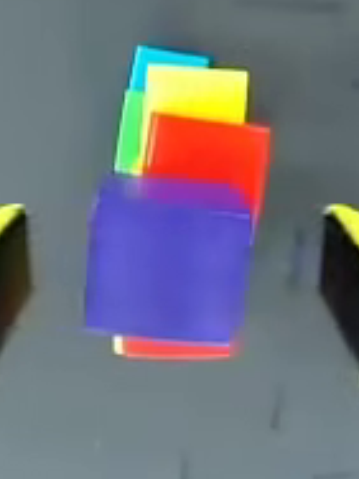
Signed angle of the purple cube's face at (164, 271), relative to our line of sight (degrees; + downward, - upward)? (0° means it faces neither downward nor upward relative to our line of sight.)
26
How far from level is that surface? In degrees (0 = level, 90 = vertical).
6°.
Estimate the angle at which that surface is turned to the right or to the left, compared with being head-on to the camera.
0°.
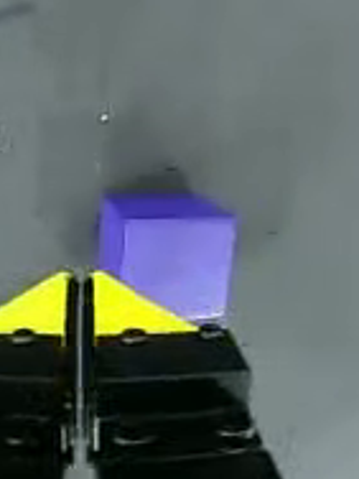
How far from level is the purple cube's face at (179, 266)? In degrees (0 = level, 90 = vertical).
1°.
